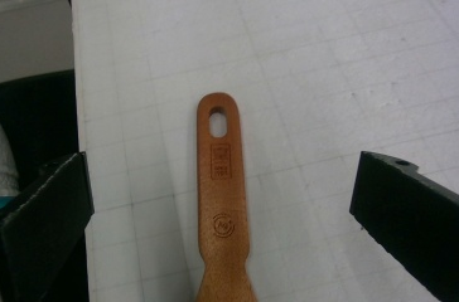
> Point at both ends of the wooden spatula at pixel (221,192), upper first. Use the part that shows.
(215,93) and (228,301)
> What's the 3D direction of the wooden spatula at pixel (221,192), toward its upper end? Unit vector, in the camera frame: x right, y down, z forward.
(-0.07, -0.90, 0.42)
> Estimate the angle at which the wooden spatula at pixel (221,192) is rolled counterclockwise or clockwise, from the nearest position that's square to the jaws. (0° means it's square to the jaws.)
1 degree counterclockwise
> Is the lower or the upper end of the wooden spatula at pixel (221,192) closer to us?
lower
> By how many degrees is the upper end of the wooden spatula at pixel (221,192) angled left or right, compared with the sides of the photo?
3 degrees left
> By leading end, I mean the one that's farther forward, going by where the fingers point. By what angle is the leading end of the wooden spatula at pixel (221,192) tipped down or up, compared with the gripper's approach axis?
47 degrees up
